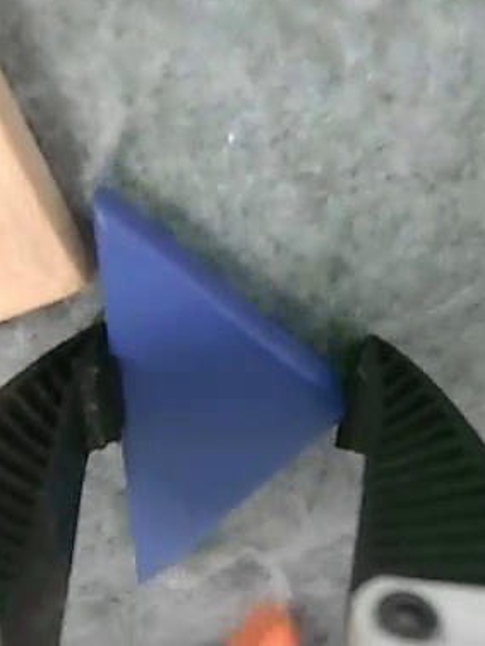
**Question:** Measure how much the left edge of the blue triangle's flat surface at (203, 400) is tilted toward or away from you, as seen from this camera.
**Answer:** away from me by 5°

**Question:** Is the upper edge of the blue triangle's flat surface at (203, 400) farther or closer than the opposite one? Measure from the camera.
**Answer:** closer

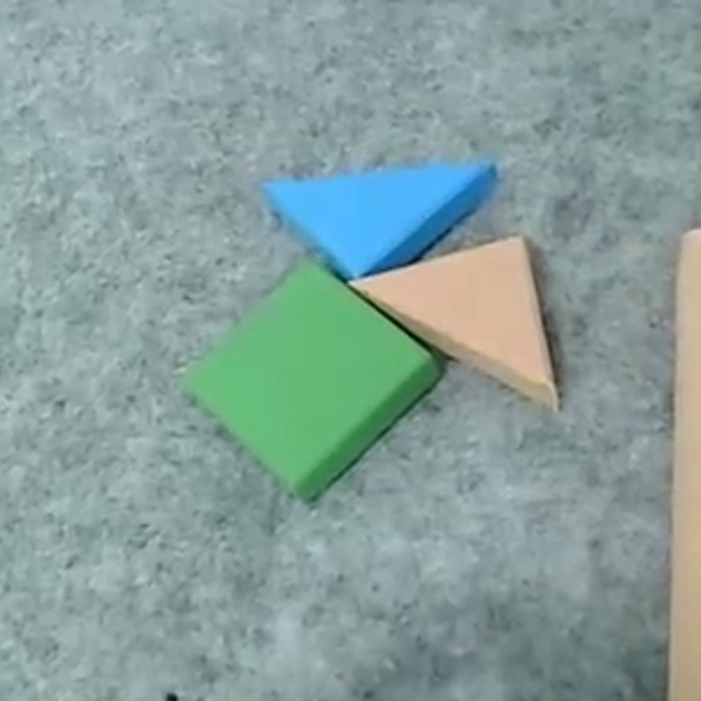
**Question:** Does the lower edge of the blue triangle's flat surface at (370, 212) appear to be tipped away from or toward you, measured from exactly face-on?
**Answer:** toward me

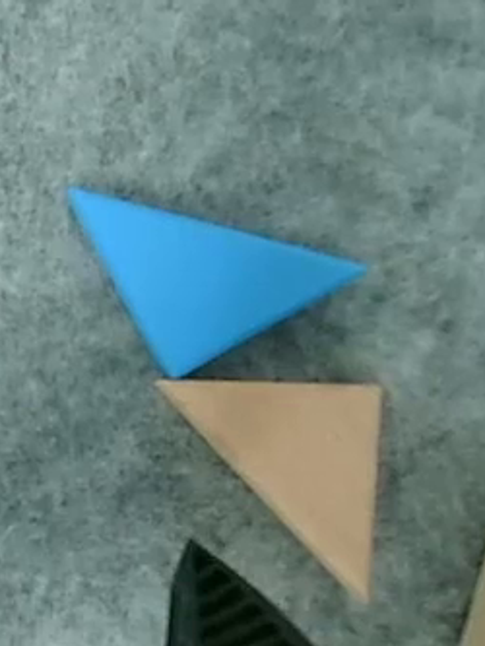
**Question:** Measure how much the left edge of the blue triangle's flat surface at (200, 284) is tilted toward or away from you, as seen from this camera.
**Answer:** toward me by 8°

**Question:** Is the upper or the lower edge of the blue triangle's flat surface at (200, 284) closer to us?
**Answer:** the lower edge

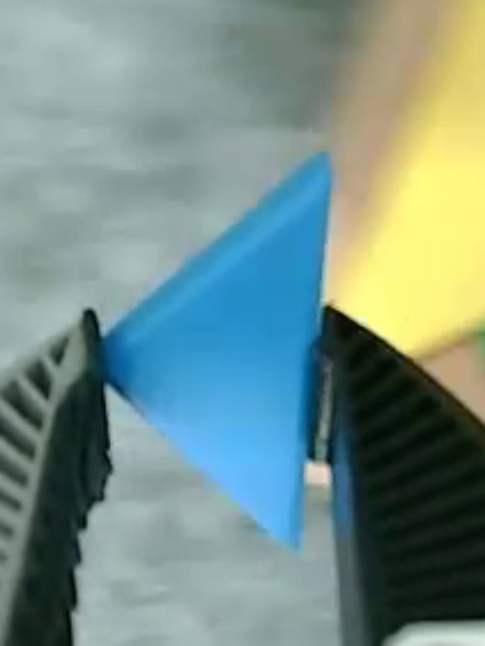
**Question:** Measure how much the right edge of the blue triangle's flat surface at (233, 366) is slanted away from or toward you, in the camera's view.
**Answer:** toward me by 7°

